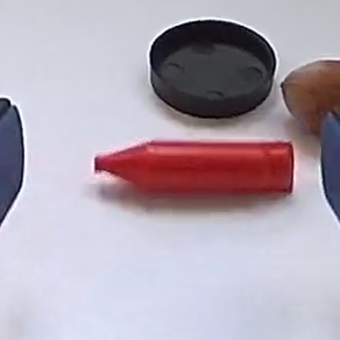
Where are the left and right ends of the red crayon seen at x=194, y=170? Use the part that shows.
x=94, y=165 and x=295, y=172
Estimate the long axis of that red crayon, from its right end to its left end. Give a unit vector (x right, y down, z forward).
x=-1.00, y=-0.04, z=-0.02
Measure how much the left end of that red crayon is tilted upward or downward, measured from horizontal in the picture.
Up by 2 deg
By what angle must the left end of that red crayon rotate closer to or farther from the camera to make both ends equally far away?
Turn it farther from the camera by 3 deg
